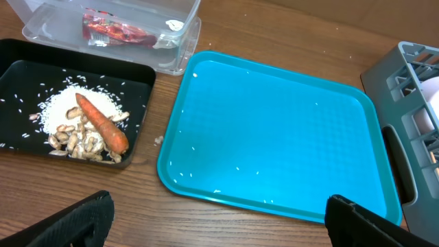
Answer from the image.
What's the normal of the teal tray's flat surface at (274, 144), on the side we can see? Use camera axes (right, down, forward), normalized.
(0.18, -0.48, -0.86)
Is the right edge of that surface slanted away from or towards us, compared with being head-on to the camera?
away from us
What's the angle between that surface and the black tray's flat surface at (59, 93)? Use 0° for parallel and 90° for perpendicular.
1°
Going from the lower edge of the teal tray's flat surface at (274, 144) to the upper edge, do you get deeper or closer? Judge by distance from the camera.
deeper
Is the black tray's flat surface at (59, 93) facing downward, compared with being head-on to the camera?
no
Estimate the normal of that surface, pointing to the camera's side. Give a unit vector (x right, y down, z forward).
(0.17, -0.49, -0.85)
